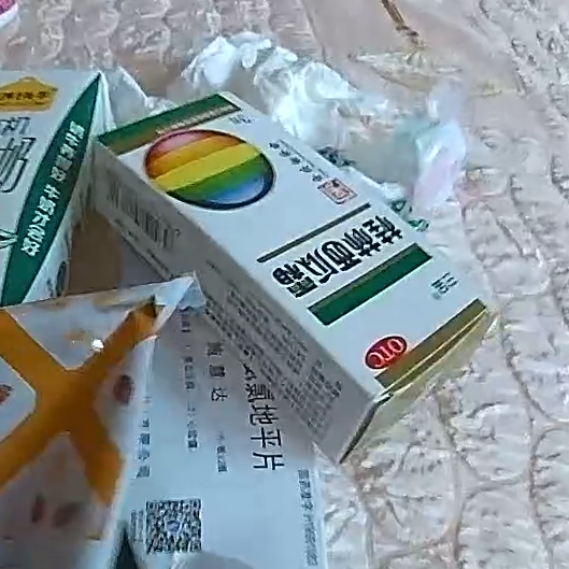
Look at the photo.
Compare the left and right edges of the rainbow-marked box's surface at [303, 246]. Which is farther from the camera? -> the right edge
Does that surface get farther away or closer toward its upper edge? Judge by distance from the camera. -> farther away
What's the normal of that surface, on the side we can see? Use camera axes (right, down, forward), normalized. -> (0.20, -0.67, -0.71)
